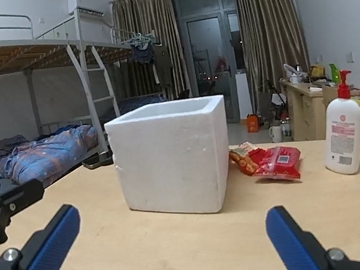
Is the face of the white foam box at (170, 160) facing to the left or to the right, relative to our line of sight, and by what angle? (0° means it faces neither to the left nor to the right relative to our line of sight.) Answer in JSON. {"direction": "left", "degrees": 20}
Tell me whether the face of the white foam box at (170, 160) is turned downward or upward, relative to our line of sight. Down.
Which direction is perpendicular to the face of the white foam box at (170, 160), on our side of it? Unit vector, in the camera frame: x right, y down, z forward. (-0.27, 0.30, -0.92)
